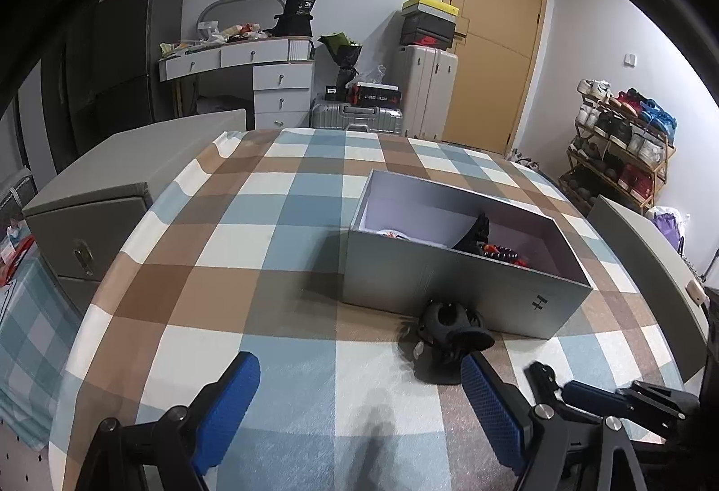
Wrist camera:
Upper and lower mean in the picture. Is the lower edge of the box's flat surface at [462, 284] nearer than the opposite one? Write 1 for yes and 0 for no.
0
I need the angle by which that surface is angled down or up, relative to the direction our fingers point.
down by 29°
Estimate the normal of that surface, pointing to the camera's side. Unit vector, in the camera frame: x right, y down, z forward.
(-0.17, 0.58, -0.79)
